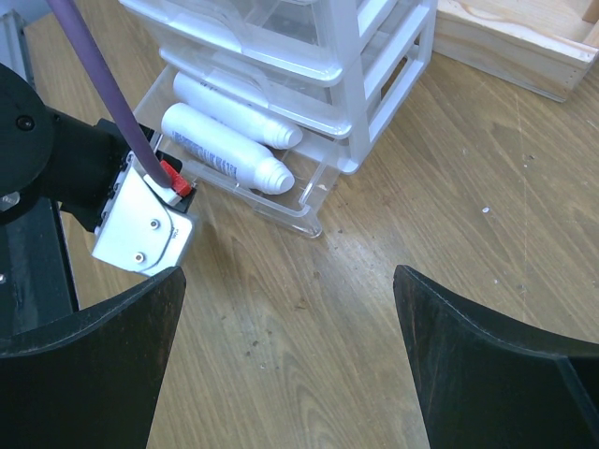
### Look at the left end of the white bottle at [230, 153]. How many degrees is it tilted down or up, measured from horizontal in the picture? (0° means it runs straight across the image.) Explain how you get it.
Ends: left [164, 114]; right [291, 188]
Result: Up by 30°.

